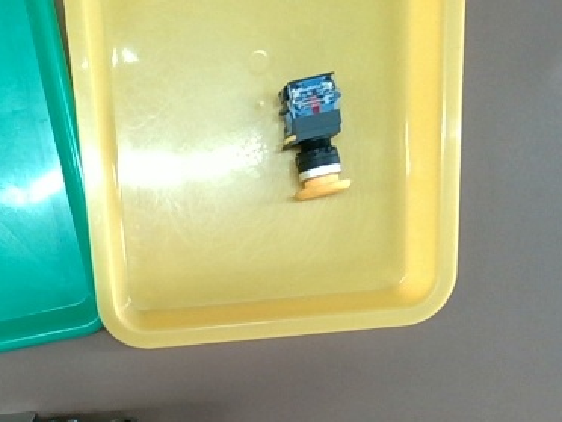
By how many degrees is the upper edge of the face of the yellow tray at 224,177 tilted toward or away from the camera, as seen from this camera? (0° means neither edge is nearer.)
Away from the camera by 4°.

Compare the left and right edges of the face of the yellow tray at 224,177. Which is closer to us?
The left edge.

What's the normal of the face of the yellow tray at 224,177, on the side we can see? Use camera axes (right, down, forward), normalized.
x=0.23, y=-0.02, z=-0.97

